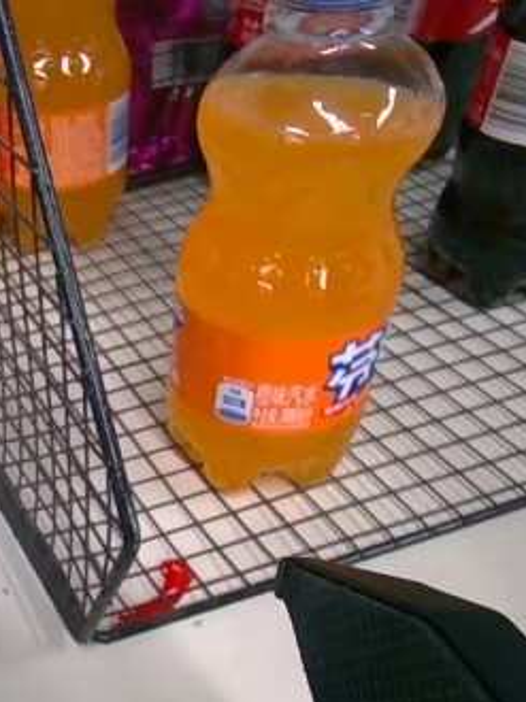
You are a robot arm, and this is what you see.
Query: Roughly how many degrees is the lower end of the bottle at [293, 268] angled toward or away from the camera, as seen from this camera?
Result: 22° away
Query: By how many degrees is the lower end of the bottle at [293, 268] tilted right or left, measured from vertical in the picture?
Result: 10° left
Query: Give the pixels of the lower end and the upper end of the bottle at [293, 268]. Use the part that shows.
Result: [254, 494] and [337, 3]
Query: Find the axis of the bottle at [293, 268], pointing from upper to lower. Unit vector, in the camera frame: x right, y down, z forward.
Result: x=-0.11, y=0.89, z=0.44
